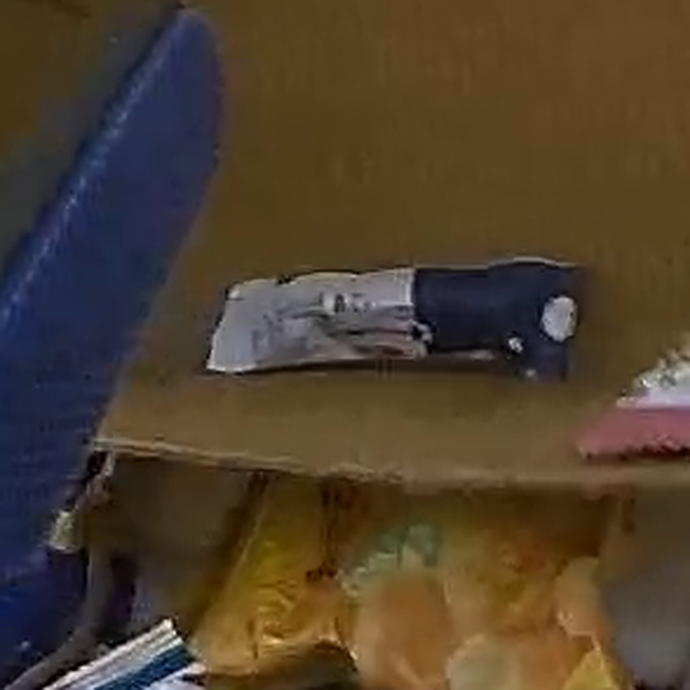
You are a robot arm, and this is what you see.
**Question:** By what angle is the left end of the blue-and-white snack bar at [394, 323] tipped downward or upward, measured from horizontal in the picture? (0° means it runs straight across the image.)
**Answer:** 2° down

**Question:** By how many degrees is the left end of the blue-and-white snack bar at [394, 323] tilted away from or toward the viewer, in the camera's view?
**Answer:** 20° away

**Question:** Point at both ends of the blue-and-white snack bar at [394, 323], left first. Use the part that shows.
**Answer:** [202, 327] and [587, 312]

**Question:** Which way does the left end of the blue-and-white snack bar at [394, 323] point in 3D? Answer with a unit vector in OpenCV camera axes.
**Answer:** (-0.93, 0.05, 0.37)

